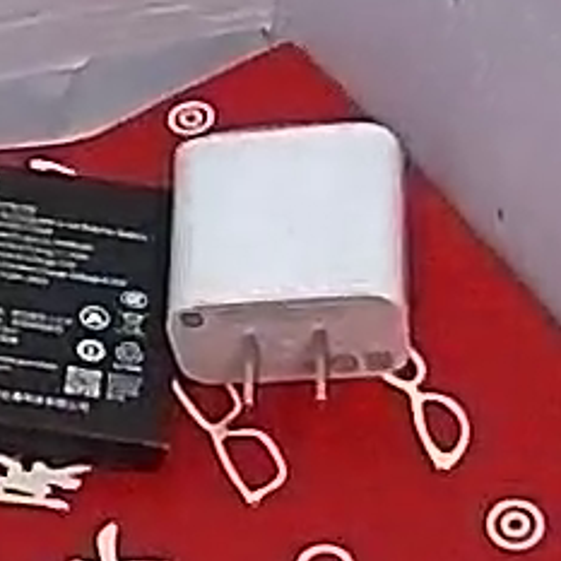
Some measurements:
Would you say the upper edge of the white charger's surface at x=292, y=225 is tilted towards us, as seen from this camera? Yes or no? no
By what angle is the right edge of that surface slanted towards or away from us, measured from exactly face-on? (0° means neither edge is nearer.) towards by 6°
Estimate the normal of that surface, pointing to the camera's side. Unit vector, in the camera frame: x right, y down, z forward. [-0.08, -0.62, -0.78]
